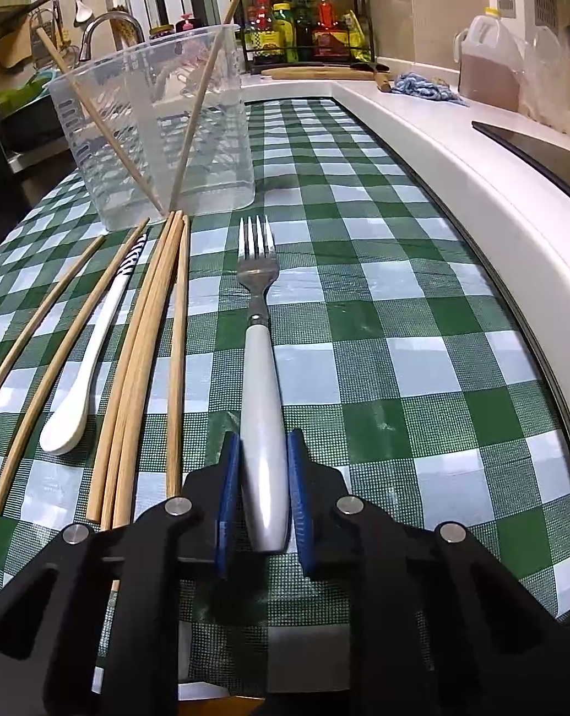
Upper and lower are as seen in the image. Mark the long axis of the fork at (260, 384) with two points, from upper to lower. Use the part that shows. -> (251, 216) and (270, 552)
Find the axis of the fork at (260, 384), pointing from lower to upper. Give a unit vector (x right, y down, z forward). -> [-0.09, -0.76, 0.64]
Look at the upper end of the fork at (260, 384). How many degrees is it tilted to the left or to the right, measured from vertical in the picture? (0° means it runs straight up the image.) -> 3 degrees to the left
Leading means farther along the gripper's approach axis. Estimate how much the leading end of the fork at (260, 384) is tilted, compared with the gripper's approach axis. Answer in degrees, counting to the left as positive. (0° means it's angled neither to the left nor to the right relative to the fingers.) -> 4
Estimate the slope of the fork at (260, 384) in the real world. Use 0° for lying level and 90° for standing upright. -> 2 degrees
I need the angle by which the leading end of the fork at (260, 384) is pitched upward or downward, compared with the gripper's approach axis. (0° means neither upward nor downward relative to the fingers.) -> 35 degrees upward
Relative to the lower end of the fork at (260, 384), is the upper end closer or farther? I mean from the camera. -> farther
